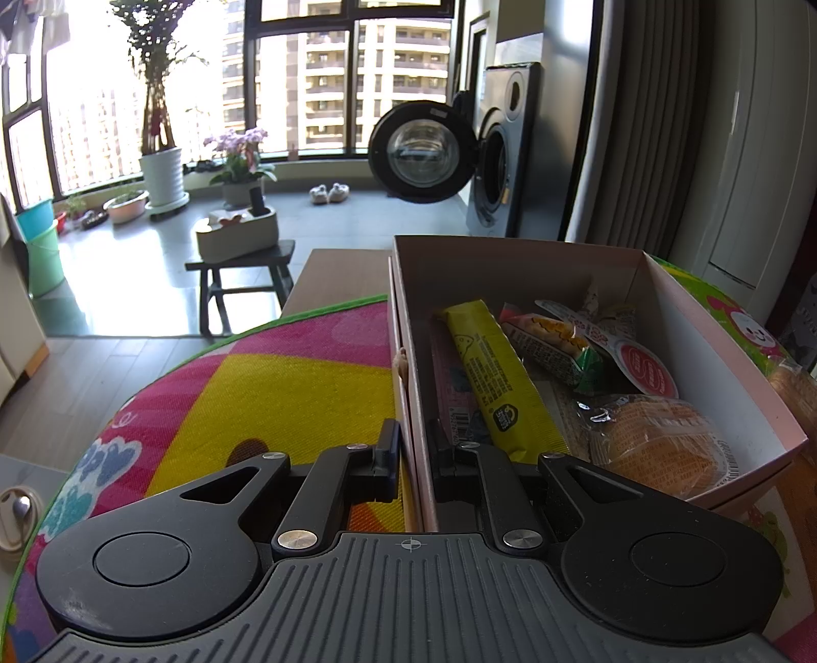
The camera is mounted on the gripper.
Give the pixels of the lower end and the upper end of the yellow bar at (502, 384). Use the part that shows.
(539, 467) and (462, 300)

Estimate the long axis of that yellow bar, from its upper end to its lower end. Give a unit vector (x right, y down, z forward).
[0.19, 0.65, -0.74]

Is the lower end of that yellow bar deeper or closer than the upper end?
Closer.

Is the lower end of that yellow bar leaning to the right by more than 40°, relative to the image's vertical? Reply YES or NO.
NO

